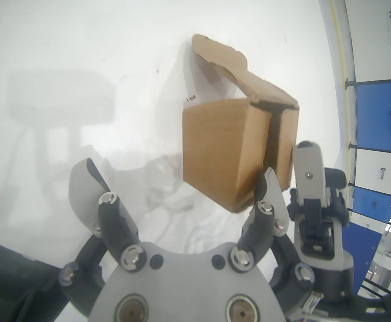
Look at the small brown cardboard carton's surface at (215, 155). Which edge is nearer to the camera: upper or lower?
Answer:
Upper
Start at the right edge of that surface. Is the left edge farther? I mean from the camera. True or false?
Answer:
True
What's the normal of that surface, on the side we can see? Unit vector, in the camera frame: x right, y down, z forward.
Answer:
x=-0.80, y=0.12, z=-0.58
